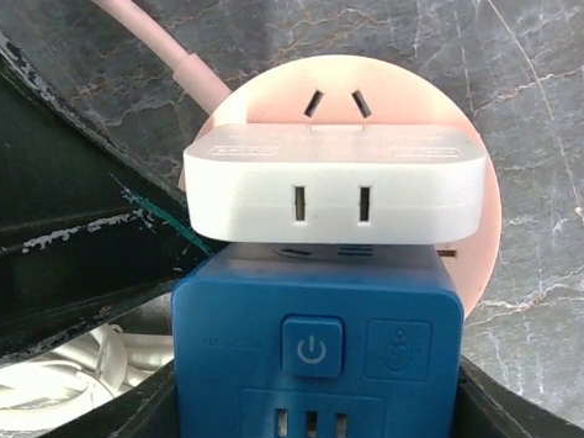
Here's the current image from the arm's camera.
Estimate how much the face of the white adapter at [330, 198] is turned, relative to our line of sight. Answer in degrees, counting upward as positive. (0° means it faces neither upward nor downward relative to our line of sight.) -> -8
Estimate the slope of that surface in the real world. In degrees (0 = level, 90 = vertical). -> 1 degree
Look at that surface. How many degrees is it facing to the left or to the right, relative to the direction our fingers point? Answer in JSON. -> {"direction": "left", "degrees": 4}
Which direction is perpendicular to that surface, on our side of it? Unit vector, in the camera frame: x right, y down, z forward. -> (-0.12, 0.17, -0.98)
